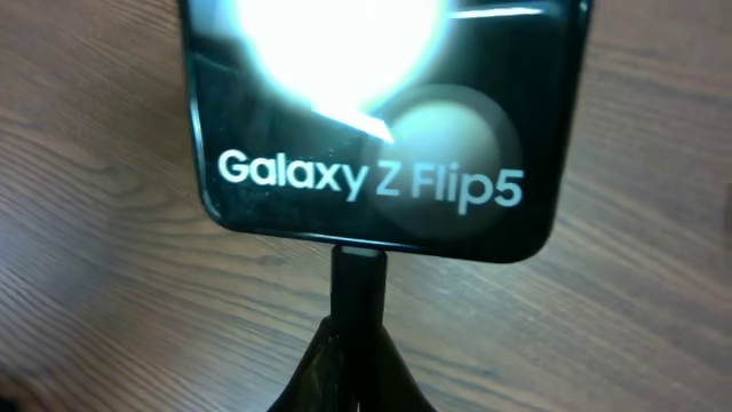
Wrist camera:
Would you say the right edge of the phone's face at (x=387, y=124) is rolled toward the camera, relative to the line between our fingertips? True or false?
True
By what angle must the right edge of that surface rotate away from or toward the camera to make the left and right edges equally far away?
Turn it 8° away from the camera
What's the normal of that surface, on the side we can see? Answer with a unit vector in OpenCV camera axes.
x=-0.19, y=0.28, z=-0.94
